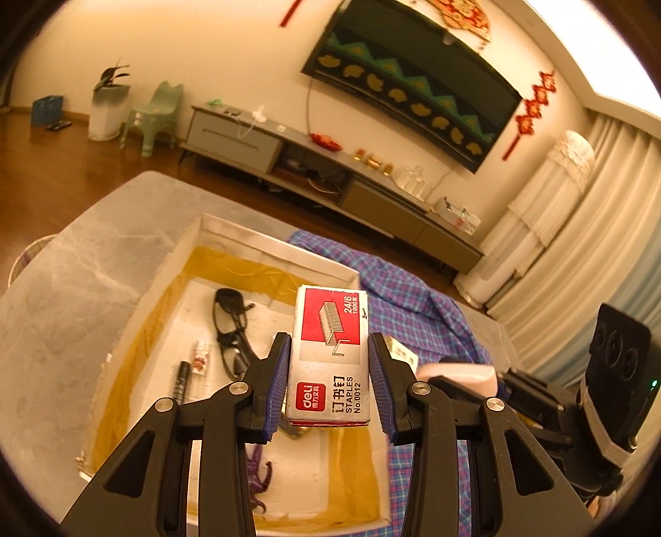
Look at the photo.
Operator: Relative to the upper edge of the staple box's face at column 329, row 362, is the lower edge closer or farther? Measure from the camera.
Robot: closer
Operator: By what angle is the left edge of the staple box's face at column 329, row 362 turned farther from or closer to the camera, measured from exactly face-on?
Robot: closer to the camera by 8 degrees
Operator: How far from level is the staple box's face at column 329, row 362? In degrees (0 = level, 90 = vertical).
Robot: 25 degrees
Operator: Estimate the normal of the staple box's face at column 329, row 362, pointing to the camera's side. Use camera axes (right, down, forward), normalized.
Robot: (0.14, -0.56, -0.82)
